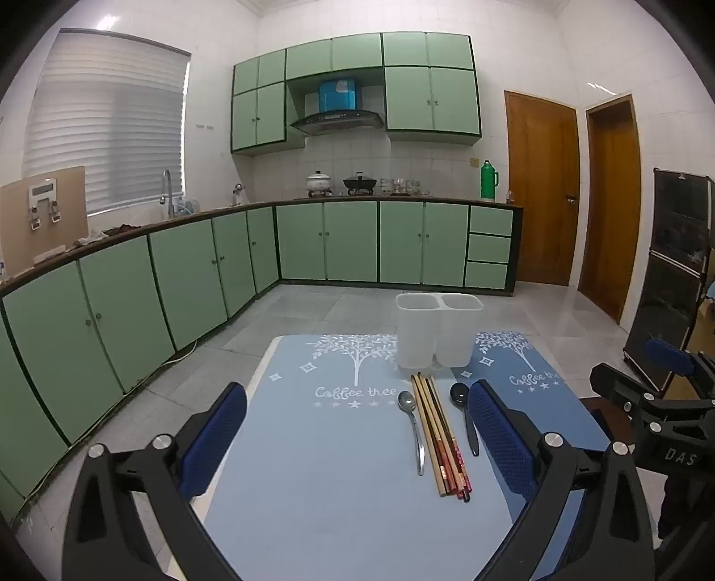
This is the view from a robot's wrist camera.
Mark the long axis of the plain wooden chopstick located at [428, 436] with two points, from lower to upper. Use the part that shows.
[443, 495] and [411, 375]
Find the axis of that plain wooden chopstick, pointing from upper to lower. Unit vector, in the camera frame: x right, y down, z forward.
(0.01, 0.35, -0.94)
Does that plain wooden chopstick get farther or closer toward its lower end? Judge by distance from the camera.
Closer
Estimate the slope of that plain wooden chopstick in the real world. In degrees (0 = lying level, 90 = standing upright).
0 degrees
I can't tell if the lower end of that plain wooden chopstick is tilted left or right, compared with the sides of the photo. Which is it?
Right
